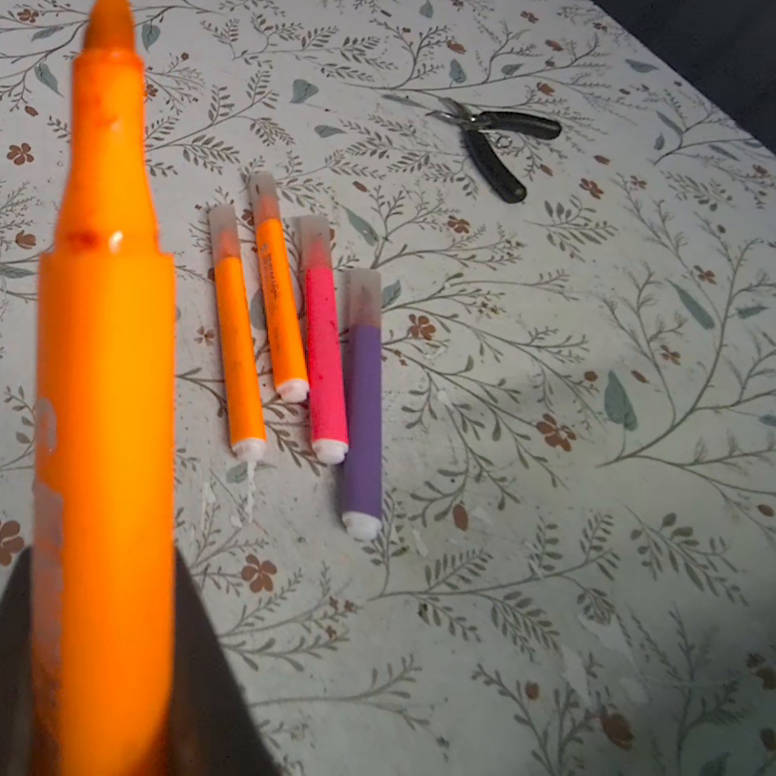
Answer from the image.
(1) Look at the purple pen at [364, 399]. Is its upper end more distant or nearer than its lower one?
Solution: More distant
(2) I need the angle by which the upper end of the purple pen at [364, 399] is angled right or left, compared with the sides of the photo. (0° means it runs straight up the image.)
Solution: 0 degrees
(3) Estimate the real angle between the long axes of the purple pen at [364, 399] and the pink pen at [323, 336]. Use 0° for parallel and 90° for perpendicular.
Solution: 7 degrees
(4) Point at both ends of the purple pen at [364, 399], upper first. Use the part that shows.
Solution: [364, 270] and [363, 540]
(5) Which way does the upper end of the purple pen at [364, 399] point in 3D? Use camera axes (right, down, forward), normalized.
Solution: [0.02, -0.84, 0.54]
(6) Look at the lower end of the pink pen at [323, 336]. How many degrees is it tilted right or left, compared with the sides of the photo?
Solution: Right by 4 degrees
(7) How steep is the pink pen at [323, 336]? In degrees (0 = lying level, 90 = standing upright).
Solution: 0 degrees
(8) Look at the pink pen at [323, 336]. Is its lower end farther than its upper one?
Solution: No
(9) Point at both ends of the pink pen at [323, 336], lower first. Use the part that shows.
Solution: [332, 464] and [314, 215]
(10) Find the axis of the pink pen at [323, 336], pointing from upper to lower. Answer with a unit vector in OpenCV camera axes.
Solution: [0.08, 0.88, -0.48]
